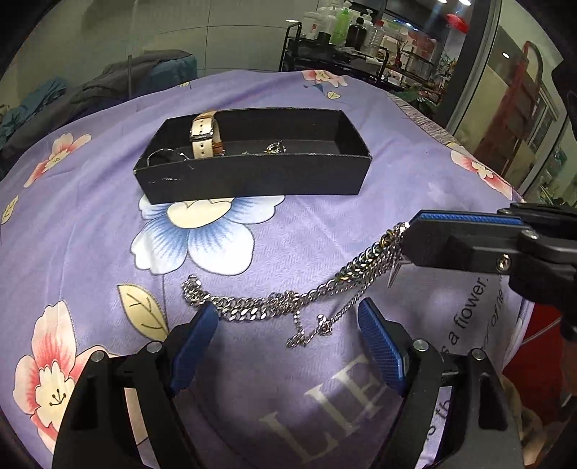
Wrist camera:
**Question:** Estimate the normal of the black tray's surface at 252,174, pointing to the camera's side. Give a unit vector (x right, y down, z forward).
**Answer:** [0.08, 0.81, -0.58]

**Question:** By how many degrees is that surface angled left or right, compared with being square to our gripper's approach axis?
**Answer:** right by 6 deg

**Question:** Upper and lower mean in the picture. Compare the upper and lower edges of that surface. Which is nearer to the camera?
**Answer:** upper

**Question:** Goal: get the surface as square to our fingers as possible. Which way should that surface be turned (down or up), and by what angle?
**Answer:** turn it up by 41 deg

